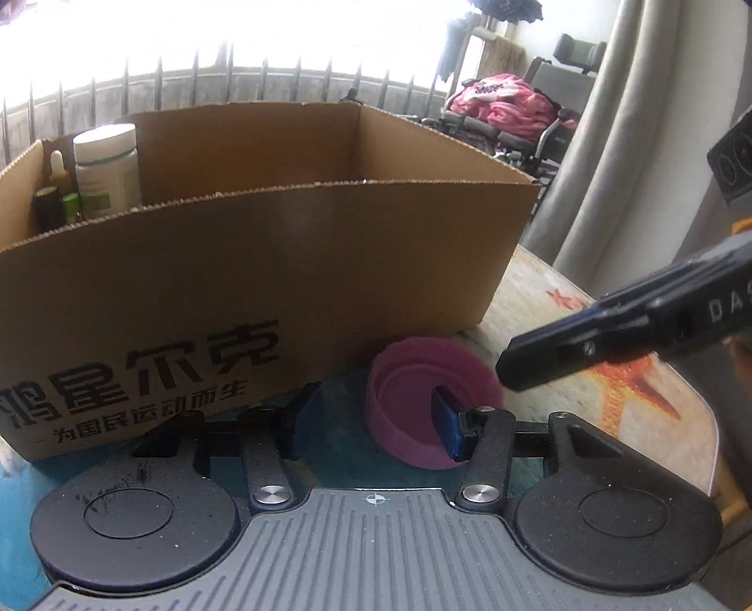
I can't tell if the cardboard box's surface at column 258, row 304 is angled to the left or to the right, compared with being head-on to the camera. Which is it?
right

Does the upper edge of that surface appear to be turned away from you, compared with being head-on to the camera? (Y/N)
N

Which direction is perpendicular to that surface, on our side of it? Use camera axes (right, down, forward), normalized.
x=0.51, y=0.64, z=-0.57

